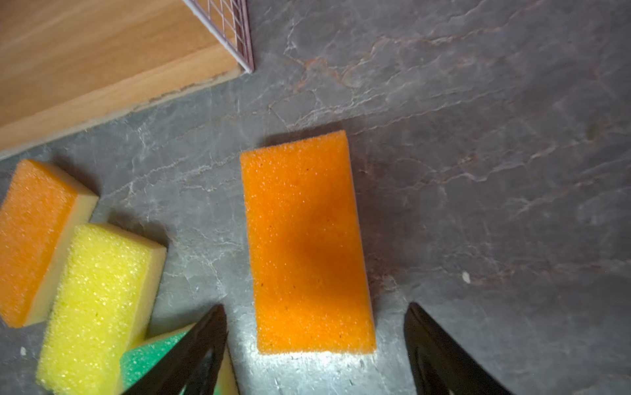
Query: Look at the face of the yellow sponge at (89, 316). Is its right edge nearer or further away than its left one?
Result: nearer
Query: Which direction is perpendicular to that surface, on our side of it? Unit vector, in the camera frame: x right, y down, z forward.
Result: x=-0.21, y=-0.06, z=-0.98
